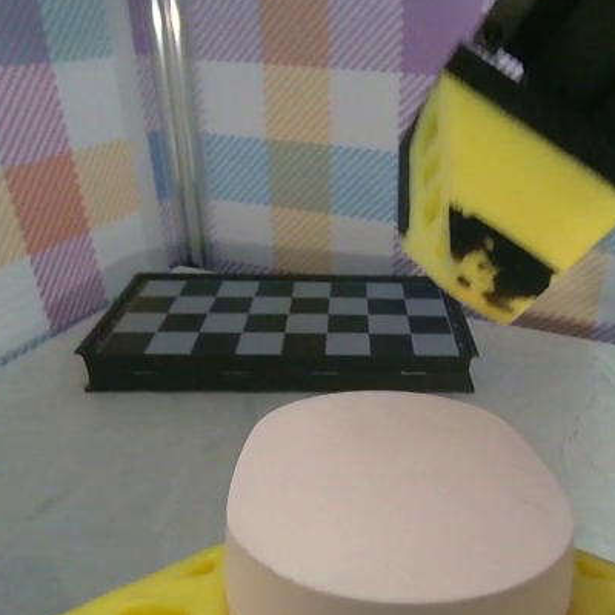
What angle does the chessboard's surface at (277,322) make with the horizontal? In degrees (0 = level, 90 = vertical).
0 deg
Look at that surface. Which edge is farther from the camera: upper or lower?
the upper edge
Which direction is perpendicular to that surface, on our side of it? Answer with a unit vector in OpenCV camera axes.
(-0.03, -0.90, -0.44)
